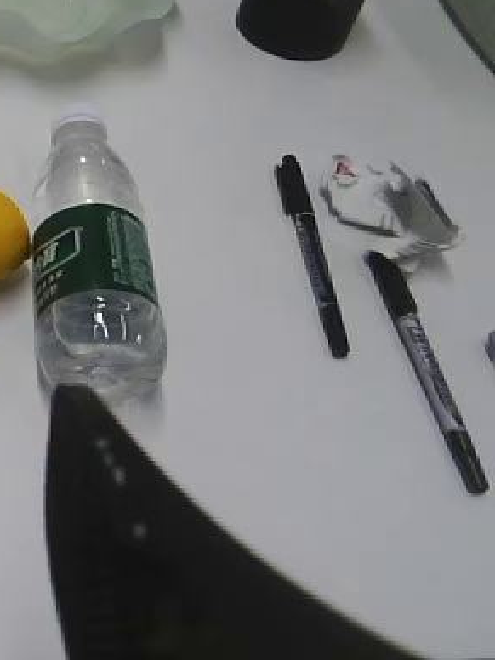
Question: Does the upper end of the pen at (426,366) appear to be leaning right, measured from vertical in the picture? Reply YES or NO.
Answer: NO

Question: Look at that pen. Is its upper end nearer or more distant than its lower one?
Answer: more distant

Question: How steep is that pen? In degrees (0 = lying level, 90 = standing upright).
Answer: 1°

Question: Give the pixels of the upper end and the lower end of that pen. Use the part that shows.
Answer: (377,250) and (480,492)

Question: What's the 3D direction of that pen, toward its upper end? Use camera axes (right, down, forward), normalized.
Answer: [-0.20, -0.82, 0.53]

